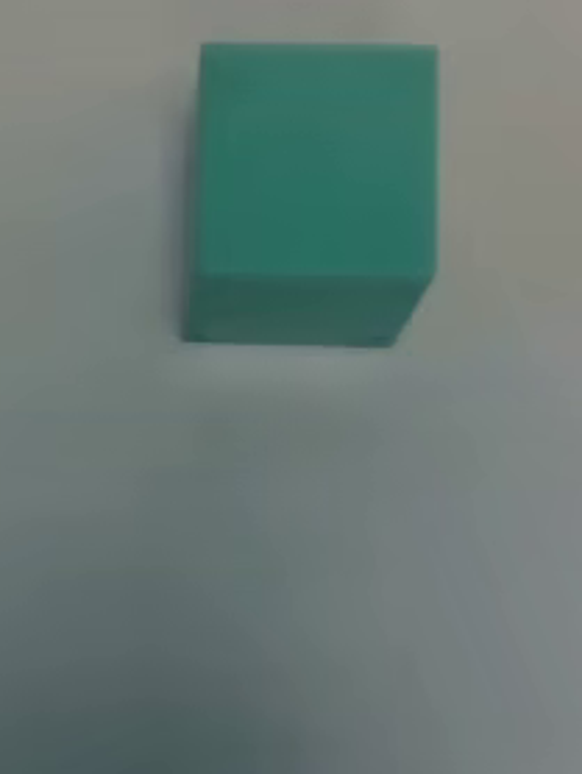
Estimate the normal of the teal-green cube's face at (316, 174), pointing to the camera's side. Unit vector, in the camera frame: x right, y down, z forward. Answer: [0.09, -0.31, -0.95]
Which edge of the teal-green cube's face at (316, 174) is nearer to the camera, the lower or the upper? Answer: the lower edge
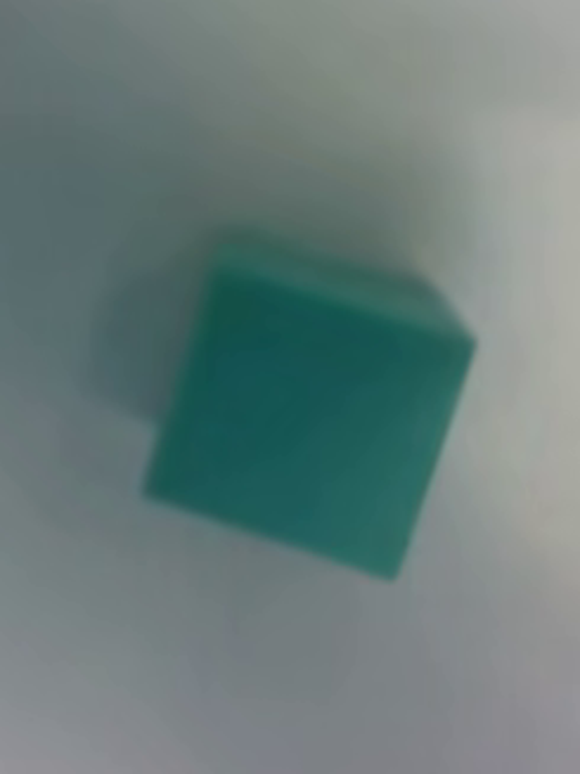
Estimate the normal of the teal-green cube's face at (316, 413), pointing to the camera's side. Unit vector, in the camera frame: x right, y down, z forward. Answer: [-0.06, 0.24, -0.97]
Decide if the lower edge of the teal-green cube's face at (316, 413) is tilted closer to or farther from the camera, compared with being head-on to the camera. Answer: farther from the camera
